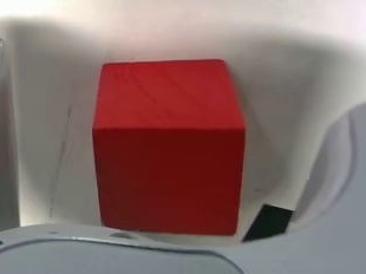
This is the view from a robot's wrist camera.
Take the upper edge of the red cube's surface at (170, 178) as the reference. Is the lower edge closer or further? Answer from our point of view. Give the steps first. Normal (right, down, forward): x=0.14, y=0.56, z=-0.82
Result: Further.
